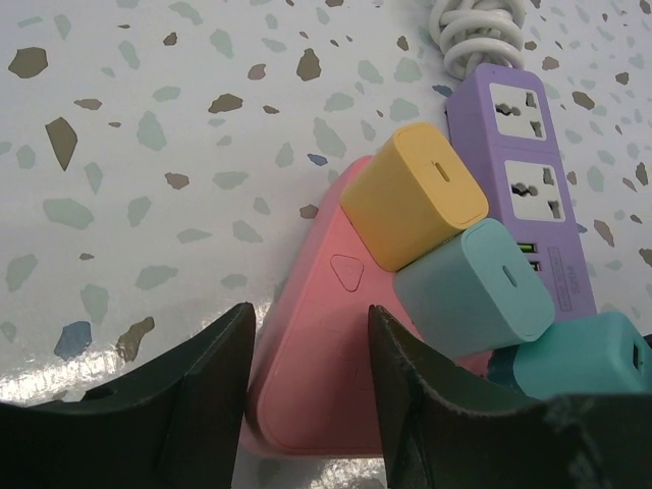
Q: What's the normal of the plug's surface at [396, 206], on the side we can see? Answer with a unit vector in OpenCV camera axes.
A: x=-0.71, y=0.31, z=-0.63
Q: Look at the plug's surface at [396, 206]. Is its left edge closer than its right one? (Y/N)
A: N
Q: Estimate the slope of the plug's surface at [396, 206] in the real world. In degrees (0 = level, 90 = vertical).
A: 74 degrees
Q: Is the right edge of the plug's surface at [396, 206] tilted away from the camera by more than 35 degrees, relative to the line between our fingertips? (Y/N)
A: N
